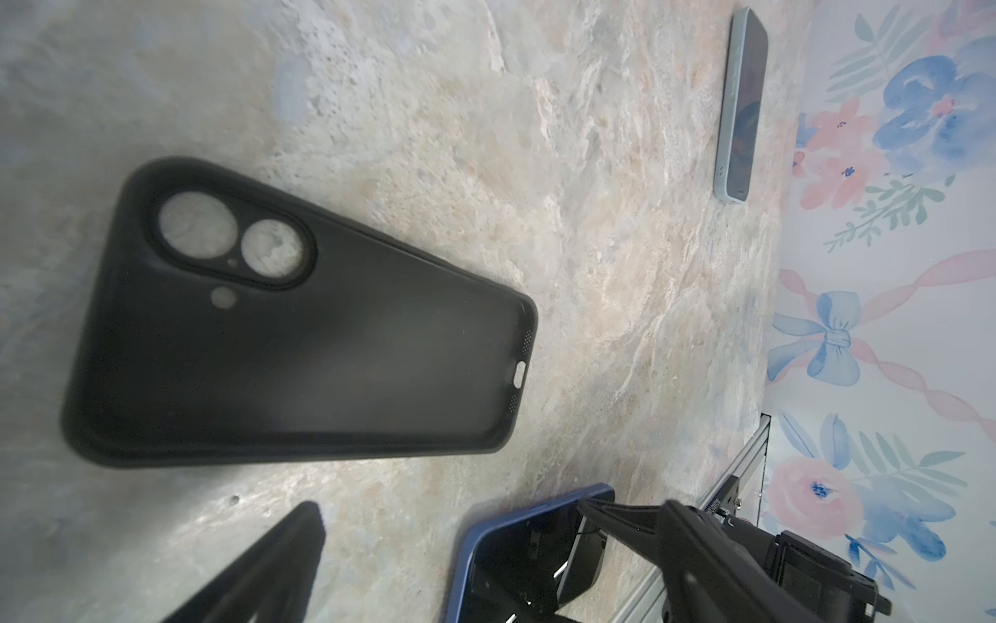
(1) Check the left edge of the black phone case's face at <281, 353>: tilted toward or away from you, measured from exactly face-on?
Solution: toward me
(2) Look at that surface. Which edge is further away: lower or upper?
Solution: the lower edge
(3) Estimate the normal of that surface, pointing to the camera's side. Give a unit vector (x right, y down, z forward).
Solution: (0.67, 0.10, -0.74)
